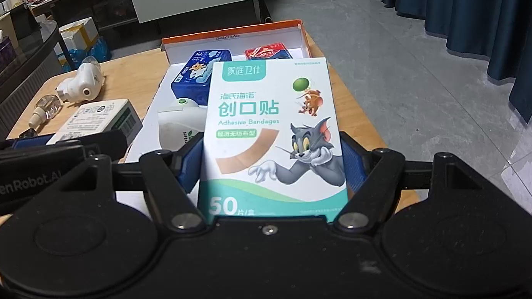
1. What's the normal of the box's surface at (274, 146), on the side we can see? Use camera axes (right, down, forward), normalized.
x=-0.06, y=-0.41, z=-0.91
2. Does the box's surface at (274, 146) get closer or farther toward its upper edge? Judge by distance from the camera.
Farther.
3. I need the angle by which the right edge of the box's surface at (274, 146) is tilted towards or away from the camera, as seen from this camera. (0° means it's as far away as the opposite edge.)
Towards by 2 degrees.
